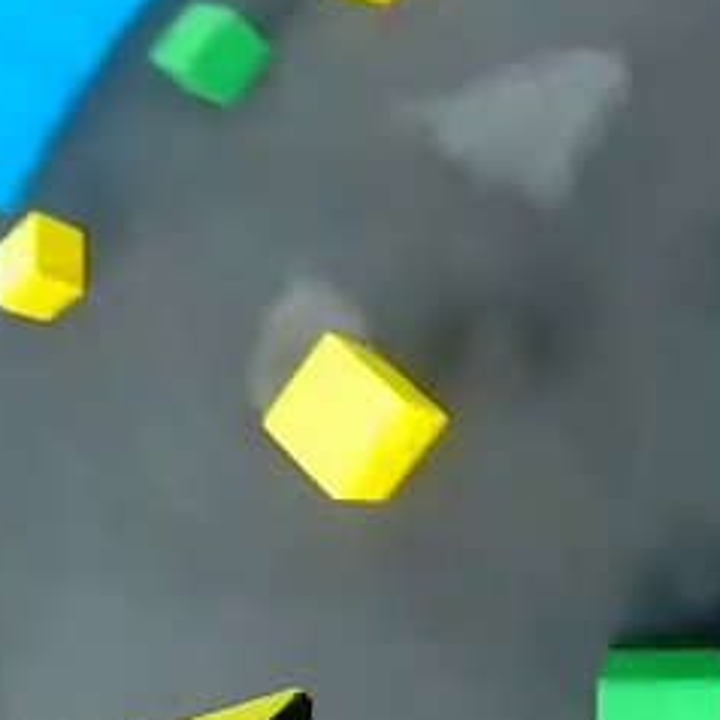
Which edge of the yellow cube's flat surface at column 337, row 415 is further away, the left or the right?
left

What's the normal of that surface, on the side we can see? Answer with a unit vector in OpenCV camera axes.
x=-0.48, y=-0.19, z=-0.86

